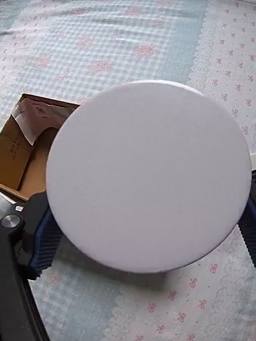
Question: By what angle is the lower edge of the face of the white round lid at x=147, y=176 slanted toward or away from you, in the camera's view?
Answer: 5 deg toward

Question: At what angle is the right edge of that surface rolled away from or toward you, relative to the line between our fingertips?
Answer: 3 deg toward

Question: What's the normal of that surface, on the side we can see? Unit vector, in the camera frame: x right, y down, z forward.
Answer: x=-0.15, y=-0.11, z=-0.98

